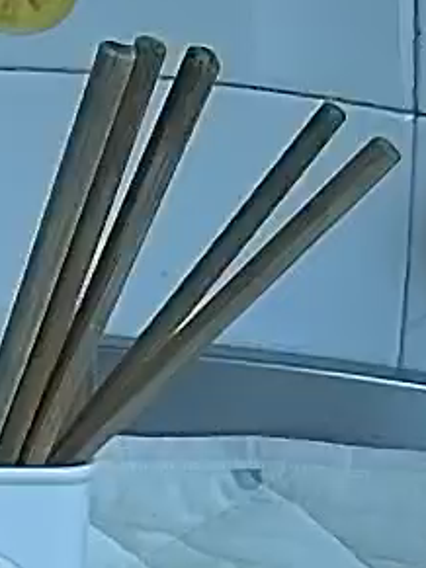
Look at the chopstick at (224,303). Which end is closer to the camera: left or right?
Right

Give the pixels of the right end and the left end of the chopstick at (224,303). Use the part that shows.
(396,147) and (50,464)

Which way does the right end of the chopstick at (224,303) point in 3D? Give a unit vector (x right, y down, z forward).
[0.66, -0.64, -0.40]

